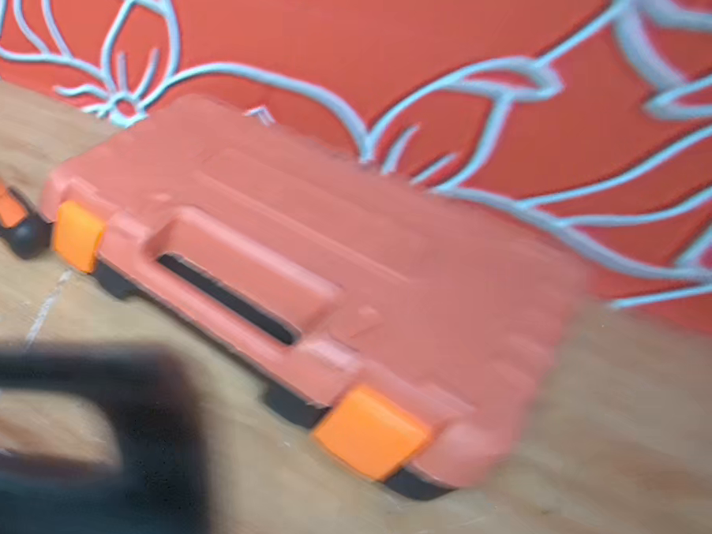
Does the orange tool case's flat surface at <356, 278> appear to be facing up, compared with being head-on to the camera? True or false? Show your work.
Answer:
Normal (right, down, forward): [0.44, -0.73, -0.52]
Result: true
